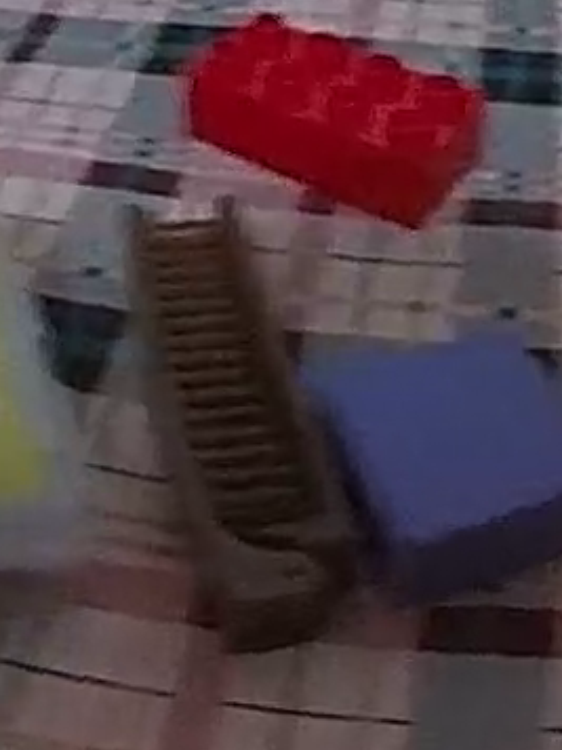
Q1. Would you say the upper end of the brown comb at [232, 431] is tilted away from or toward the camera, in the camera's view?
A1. away from the camera

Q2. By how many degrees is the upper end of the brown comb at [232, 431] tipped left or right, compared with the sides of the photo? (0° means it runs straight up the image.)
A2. left by 15°

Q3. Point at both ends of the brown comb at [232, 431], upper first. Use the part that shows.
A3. [176, 212] and [289, 646]

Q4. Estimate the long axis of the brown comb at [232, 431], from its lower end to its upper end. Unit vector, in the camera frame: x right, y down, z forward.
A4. [-0.22, -0.72, 0.66]

